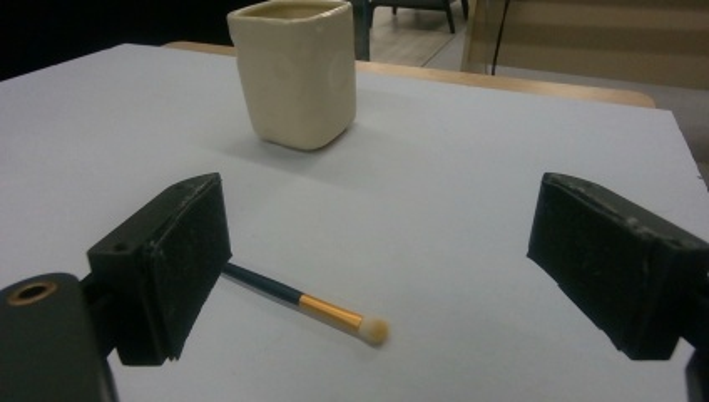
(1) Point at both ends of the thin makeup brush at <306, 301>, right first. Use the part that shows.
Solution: <387, 335> and <224, 267>
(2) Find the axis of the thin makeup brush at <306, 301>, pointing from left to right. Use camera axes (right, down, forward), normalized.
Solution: x=0.89, y=0.24, z=-0.39
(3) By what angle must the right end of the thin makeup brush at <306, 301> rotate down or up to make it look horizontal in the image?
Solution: turn it up by 23°
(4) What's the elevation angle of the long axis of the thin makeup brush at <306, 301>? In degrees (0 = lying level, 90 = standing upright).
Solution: 0°
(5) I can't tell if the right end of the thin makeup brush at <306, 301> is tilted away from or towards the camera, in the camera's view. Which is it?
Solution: towards
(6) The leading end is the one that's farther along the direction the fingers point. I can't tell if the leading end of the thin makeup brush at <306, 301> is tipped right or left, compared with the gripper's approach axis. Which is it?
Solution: left
